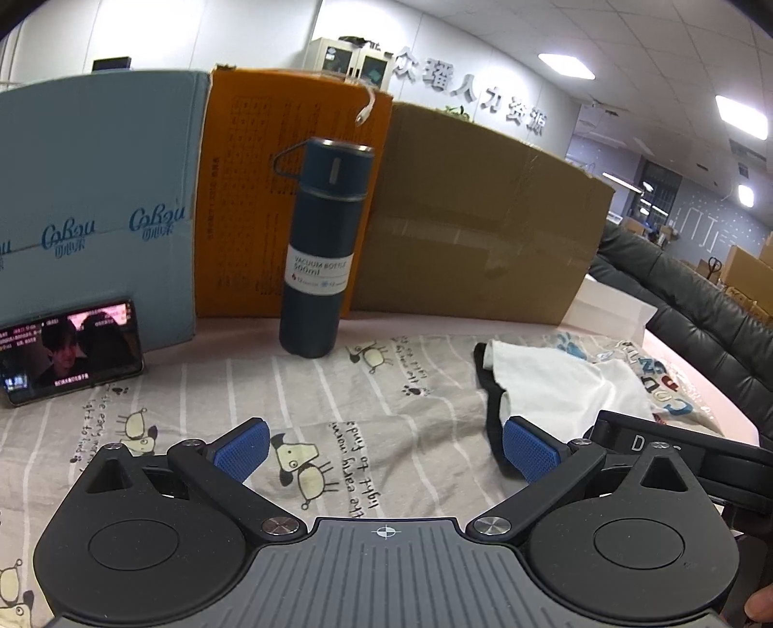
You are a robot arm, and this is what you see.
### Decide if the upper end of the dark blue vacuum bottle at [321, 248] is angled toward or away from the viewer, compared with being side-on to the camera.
toward the viewer

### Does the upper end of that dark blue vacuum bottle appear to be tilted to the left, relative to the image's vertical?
no

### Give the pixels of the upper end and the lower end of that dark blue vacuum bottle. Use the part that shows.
[344, 141] and [304, 357]

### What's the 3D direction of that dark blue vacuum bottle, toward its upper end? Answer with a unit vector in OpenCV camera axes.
(0.24, -0.86, -0.45)

